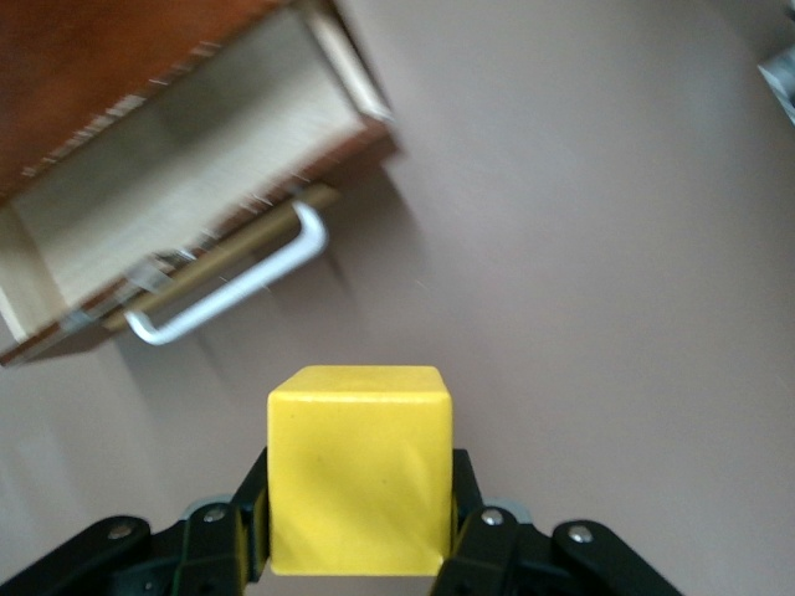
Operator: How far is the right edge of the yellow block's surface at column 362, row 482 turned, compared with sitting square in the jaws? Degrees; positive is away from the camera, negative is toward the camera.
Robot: 1
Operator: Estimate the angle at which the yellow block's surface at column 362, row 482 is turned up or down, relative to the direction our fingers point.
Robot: 11 degrees up.
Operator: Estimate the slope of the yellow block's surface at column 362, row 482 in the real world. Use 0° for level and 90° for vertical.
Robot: 11 degrees.
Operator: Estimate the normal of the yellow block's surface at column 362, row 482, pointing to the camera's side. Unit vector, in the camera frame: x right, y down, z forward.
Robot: [0.02, -0.08, -1.00]
